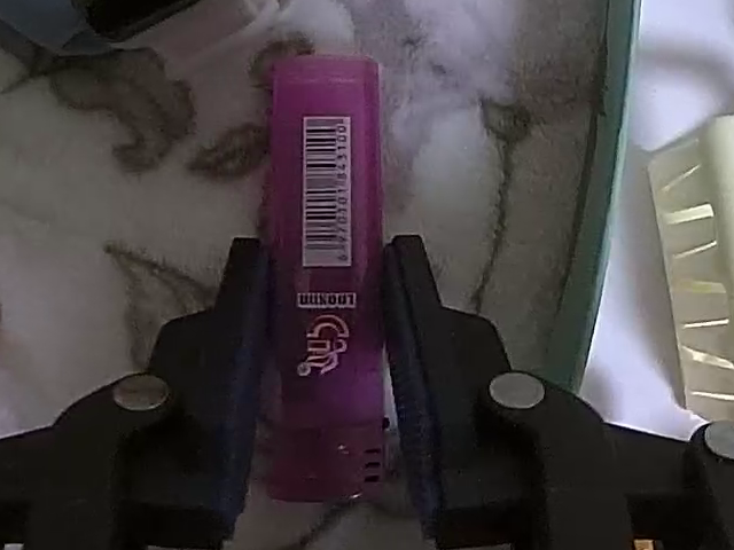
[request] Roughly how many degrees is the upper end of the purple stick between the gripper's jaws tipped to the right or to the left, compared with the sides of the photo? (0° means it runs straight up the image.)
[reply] 1 degree to the left.
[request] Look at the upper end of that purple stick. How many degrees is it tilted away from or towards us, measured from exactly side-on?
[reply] 1 degree away from us.
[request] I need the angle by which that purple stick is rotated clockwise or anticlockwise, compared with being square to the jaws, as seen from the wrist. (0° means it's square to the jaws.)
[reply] 1 degree anticlockwise.
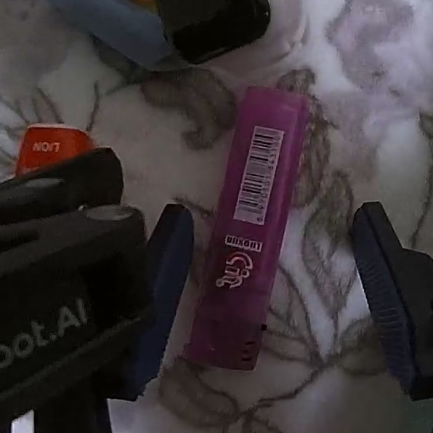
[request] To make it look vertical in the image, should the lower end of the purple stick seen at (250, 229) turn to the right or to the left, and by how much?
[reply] Turn it 11 degrees to the right.
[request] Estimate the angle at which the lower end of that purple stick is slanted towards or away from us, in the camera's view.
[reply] 1 degree away from us.
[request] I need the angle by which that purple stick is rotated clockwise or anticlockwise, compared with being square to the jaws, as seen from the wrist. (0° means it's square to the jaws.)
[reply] 12 degrees clockwise.
